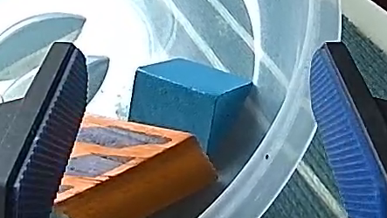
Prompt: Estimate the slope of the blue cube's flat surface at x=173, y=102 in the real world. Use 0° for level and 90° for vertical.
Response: 36°

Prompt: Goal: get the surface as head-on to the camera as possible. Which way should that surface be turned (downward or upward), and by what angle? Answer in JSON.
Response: {"turn": "up", "degrees": 4}

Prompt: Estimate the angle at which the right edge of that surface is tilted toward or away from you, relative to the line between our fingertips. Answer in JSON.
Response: {"direction": "toward", "degrees": 22}

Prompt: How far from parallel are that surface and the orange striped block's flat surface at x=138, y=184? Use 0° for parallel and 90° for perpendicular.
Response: 63°

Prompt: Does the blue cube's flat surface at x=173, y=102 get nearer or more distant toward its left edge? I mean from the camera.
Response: more distant

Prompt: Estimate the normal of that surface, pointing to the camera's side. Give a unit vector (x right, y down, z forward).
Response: x=-0.39, y=0.07, z=-0.92

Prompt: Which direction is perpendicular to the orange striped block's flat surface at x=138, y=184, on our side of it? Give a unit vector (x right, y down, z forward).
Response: x=0.44, y=0.65, z=-0.62

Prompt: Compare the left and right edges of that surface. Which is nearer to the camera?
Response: the left edge

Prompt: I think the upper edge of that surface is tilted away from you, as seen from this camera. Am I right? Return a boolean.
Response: false

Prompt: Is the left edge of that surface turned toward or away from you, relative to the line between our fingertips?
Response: toward

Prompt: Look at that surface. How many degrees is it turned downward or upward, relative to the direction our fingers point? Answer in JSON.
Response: {"direction": "down", "degrees": 11}

